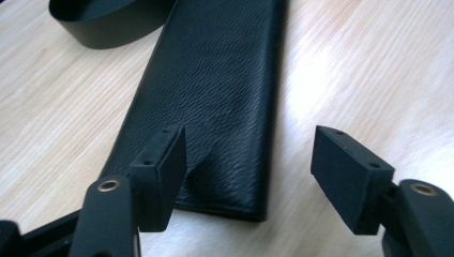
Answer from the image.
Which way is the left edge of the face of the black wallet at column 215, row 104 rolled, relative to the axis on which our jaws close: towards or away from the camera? Away
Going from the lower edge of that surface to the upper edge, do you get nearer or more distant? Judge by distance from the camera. More distant
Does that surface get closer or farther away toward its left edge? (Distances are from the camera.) Farther away
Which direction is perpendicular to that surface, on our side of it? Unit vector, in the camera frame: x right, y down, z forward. [-0.28, -0.44, -0.85]
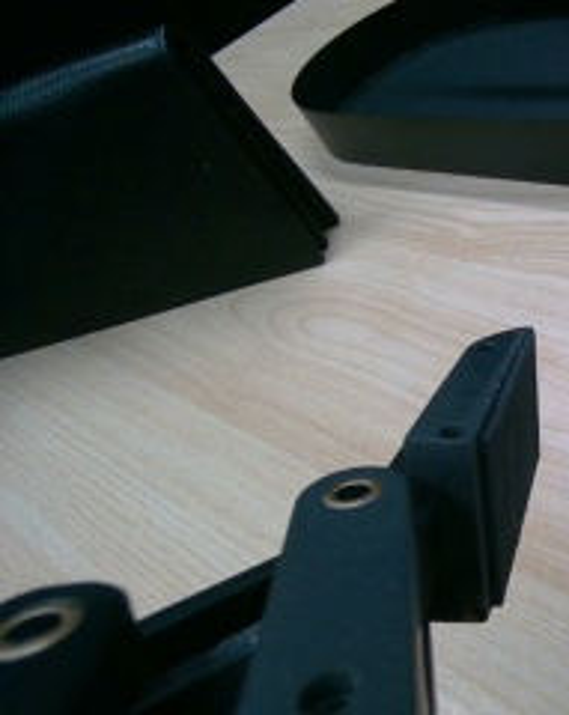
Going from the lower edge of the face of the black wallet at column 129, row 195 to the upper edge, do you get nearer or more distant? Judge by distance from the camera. Nearer
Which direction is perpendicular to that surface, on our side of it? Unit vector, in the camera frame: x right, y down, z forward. [-0.25, 0.66, -0.71]
